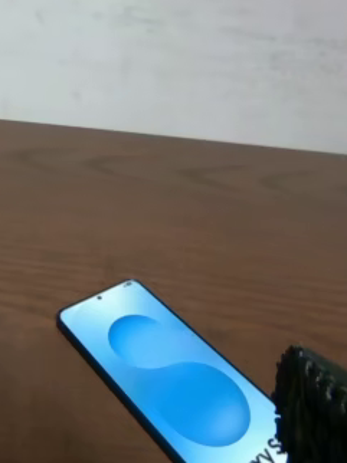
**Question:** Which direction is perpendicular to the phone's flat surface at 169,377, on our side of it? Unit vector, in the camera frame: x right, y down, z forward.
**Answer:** [0.22, -0.81, -0.55]

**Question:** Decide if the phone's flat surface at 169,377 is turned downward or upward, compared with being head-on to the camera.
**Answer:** up

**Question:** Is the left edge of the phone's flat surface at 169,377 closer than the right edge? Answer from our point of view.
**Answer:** yes

